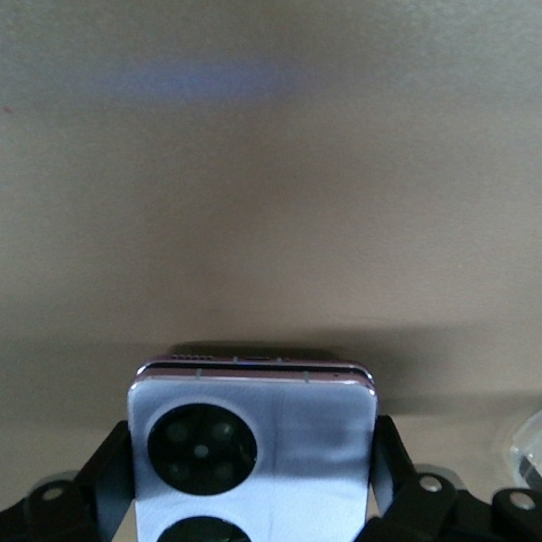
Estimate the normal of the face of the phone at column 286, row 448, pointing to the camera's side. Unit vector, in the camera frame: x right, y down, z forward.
x=-0.01, y=0.25, z=-0.97
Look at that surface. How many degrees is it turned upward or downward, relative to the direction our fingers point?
downward by 8 degrees
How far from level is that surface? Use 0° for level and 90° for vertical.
17 degrees
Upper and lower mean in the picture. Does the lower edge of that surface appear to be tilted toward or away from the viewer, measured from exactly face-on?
away from the viewer
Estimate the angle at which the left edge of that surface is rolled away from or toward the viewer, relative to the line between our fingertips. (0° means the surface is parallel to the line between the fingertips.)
0 degrees
